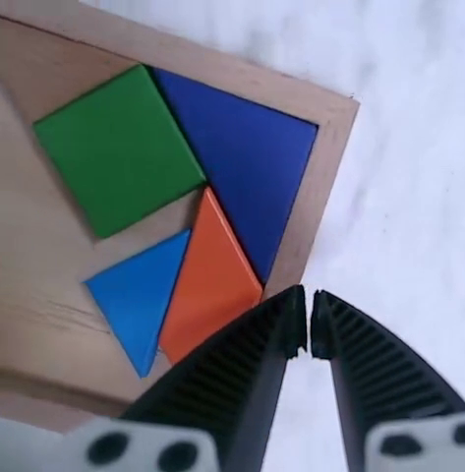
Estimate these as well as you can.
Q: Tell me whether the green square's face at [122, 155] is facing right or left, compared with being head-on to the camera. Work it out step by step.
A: Normal (right, down, forward): [-0.14, 0.16, -0.98]
Result: left
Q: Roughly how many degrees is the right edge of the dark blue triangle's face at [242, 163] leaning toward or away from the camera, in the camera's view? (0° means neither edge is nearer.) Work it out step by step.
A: Normal (right, down, forward): [-0.12, 0.15, -0.98]
Result: toward by 5 deg
